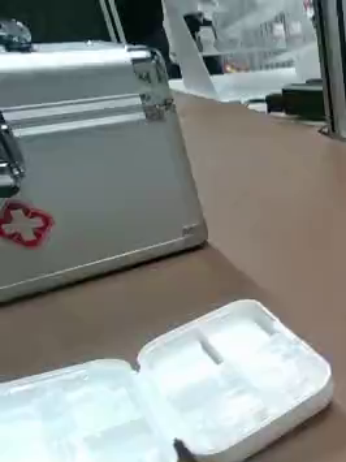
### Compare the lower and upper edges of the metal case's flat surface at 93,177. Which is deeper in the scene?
lower

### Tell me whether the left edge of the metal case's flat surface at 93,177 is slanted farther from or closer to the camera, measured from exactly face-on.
closer

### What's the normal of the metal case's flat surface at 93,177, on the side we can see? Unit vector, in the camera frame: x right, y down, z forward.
(0.30, 0.27, -0.92)

